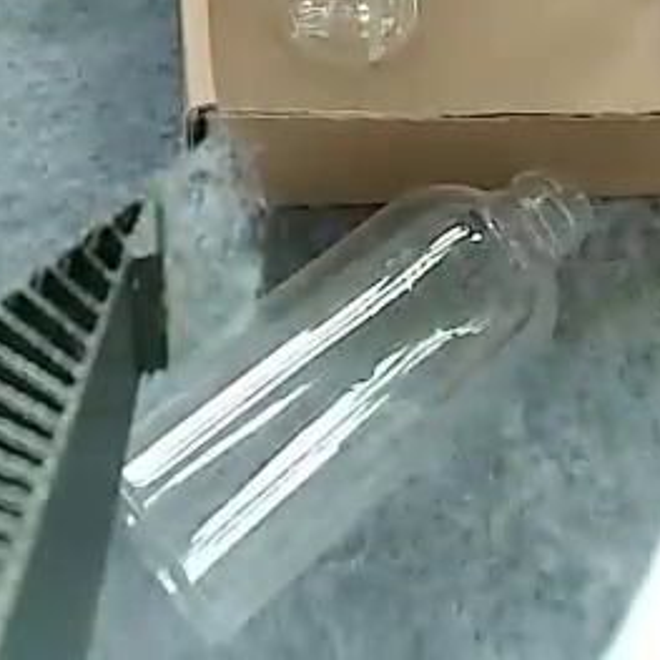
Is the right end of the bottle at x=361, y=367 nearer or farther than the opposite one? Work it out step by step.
Ends: right x=562, y=177; left x=149, y=569
Axis, left to right (right, down, forward): [0.70, -0.63, 0.33]
Result: farther
